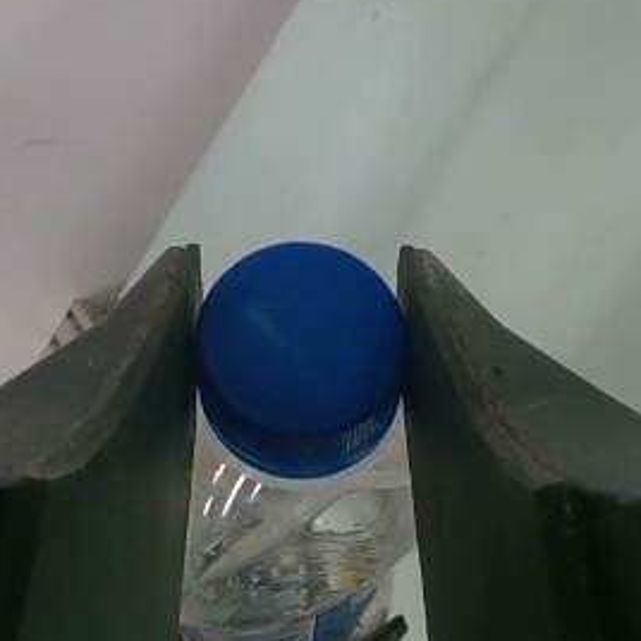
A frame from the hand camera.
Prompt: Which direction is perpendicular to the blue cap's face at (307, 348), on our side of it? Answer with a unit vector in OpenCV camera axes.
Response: [0.04, -0.34, -0.94]

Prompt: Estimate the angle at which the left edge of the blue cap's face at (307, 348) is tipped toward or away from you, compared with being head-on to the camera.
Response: 2 degrees toward.

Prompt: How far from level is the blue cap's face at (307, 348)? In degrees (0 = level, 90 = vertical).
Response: 46 degrees.

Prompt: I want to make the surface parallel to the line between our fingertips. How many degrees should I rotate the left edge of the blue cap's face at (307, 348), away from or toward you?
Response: Turn it 2 degrees away from me.

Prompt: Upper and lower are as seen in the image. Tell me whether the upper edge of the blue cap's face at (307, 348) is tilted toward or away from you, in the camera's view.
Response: Away.

